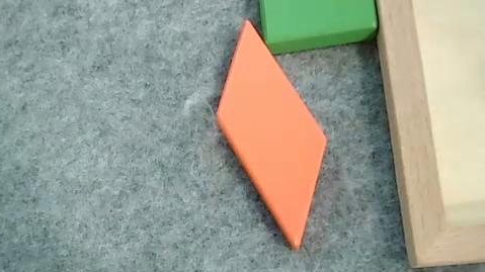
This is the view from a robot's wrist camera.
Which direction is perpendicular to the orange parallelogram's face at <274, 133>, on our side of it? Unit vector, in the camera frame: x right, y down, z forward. x=-0.08, y=-0.38, z=-0.92
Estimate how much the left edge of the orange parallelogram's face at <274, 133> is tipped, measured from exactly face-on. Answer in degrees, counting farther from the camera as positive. 1
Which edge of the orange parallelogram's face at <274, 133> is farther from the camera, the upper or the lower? upper
